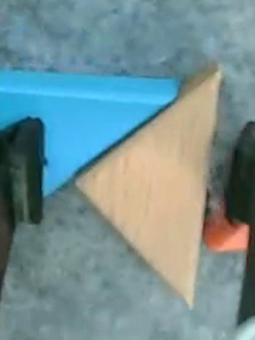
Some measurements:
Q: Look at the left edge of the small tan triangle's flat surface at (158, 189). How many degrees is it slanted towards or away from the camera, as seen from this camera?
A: 5 deg towards
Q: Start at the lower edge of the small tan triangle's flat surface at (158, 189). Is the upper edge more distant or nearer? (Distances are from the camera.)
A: Nearer
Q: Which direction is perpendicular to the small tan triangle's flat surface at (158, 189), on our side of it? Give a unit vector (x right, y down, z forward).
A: x=0.03, y=0.48, z=-0.88
